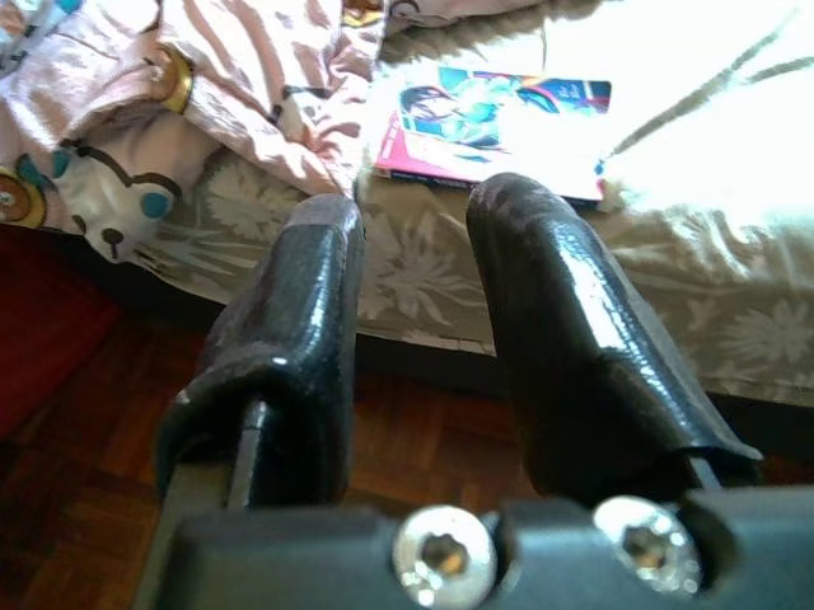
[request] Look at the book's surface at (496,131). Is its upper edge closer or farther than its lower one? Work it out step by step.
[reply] Normal (right, down, forward): [-0.06, -0.45, -0.89]
Result: Farther
